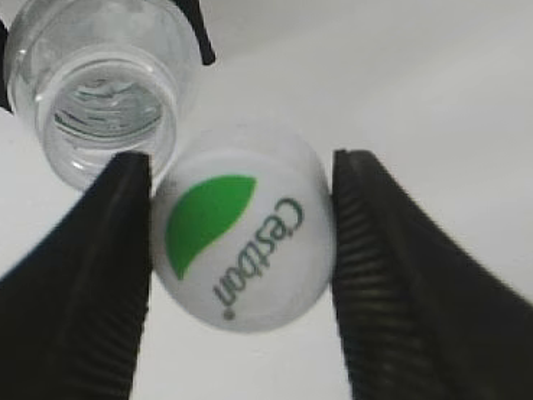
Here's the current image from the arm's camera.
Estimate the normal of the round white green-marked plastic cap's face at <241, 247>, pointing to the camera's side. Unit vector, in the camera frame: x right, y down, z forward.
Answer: x=-0.02, y=0.31, z=-0.95
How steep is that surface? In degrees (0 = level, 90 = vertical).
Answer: 12°
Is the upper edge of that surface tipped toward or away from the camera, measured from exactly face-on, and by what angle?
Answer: 22° toward
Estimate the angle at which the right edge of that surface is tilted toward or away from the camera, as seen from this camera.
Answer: 3° toward
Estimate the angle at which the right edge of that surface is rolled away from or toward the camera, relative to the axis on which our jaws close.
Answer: 4° toward
